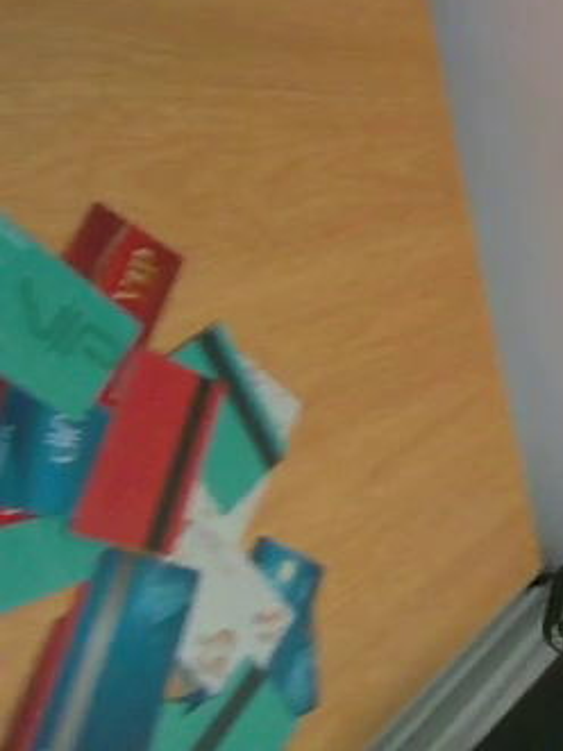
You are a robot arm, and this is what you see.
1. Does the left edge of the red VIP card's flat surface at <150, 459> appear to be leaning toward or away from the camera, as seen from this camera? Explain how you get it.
Normal (right, down, forward): [0.72, -0.06, -0.69]
Result: toward the camera
